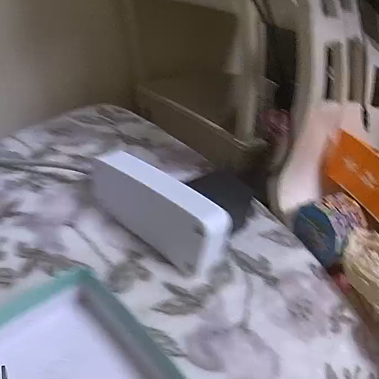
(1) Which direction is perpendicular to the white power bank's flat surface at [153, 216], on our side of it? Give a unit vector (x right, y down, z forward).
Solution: [-0.60, 0.26, -0.76]
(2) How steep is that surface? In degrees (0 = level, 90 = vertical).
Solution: 82°.
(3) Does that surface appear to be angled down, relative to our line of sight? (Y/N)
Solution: Y
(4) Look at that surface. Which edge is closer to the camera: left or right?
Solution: Right.
